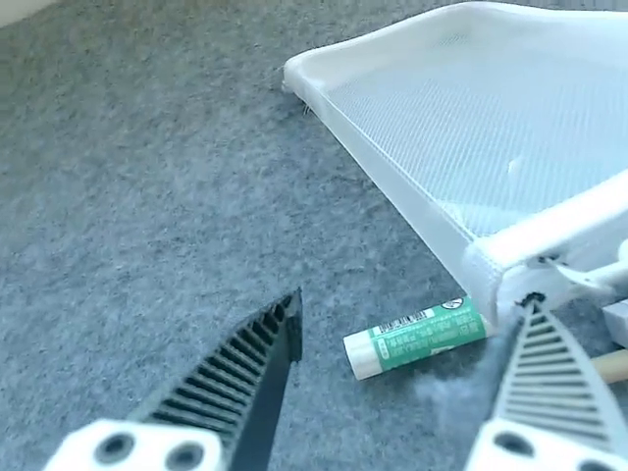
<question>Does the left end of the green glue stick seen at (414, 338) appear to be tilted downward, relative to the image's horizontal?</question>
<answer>Yep.</answer>
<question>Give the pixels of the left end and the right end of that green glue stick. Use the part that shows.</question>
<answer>(349, 363) and (481, 313)</answer>
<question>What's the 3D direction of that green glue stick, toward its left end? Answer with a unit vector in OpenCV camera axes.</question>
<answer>(-0.93, 0.37, 0.02)</answer>
